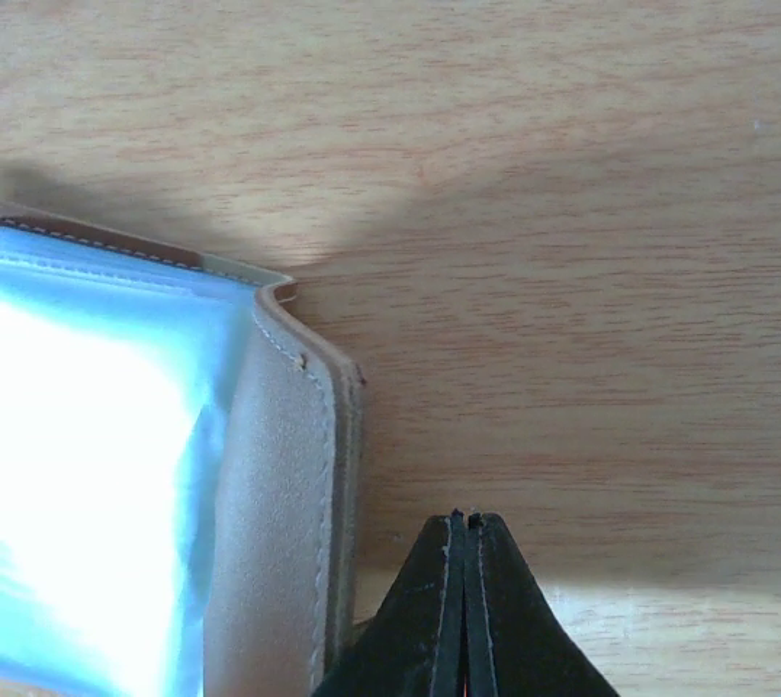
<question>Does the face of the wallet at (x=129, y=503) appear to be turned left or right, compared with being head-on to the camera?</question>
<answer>Left.</answer>
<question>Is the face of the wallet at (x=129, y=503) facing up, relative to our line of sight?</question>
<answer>No.</answer>
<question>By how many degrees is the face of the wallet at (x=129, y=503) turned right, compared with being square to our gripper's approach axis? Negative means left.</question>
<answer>-2</answer>
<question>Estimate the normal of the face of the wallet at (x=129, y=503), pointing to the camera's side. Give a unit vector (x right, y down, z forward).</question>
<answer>[-0.16, 0.19, -0.97]</answer>
